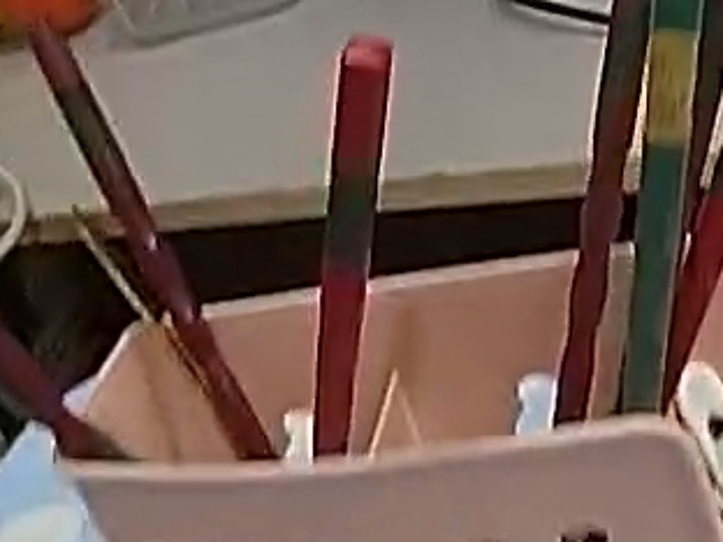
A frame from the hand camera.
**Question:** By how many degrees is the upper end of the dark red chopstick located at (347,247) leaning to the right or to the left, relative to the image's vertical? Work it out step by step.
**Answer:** Ends: upper (368,37); lower (330,458)
Result: 5 degrees to the right

